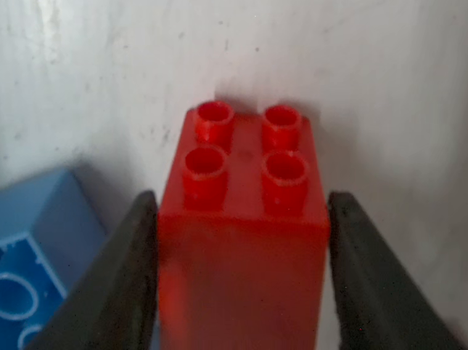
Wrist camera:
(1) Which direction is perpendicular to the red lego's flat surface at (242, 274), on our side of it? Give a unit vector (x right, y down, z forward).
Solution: x=-0.05, y=0.62, z=-0.78
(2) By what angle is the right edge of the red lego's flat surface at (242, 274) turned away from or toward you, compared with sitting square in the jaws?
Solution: Toward me by 3 degrees
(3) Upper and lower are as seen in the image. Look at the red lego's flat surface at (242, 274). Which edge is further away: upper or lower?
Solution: The lower edge
